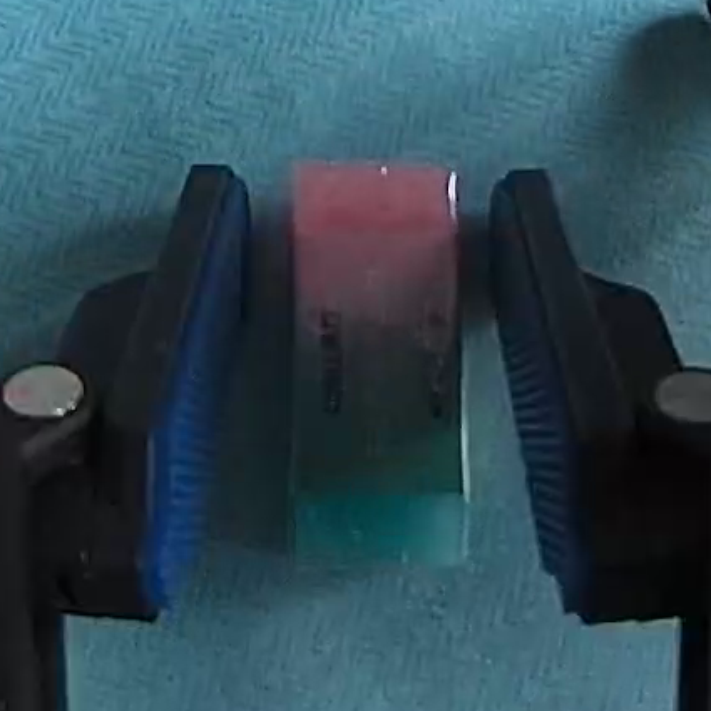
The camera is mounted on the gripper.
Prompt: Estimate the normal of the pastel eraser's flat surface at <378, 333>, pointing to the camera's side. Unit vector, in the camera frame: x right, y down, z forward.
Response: [0.00, -0.08, -1.00]

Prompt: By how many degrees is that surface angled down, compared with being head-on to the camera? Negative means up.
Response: -6

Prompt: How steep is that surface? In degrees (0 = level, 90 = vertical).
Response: 4°

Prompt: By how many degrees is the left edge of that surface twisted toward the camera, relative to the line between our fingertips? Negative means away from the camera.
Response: 0

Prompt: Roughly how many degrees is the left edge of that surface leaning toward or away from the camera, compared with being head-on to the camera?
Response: 1° toward

